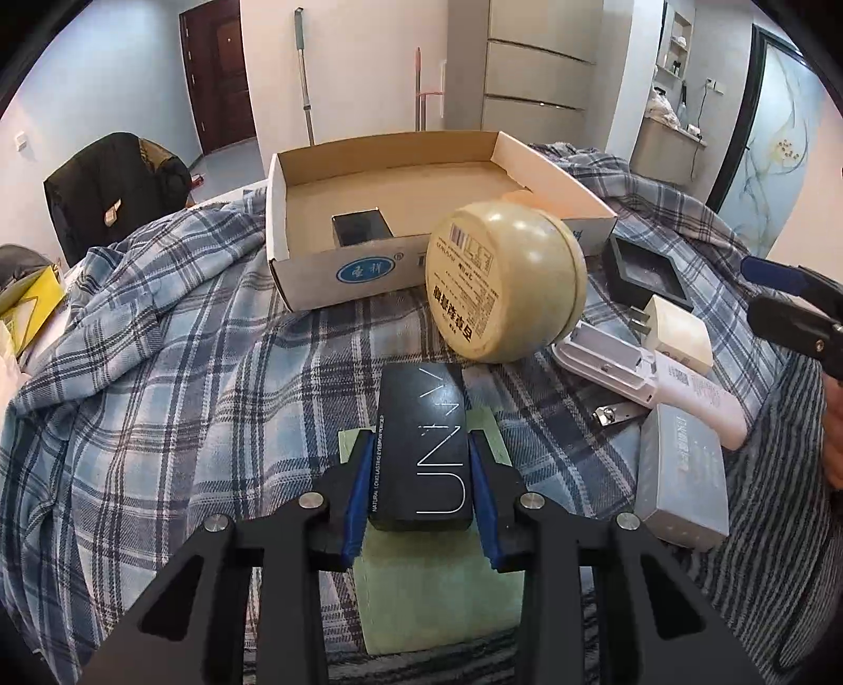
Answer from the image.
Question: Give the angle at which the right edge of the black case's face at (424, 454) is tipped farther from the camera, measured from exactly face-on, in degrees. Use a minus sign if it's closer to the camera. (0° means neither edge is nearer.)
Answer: -1

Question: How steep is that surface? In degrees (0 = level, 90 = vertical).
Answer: 4 deg

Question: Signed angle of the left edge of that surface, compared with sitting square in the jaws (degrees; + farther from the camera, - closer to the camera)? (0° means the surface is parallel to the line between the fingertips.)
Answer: 2

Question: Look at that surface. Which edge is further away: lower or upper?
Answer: The upper edge

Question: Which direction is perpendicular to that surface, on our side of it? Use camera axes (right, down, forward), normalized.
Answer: (-0.03, -0.67, -0.74)

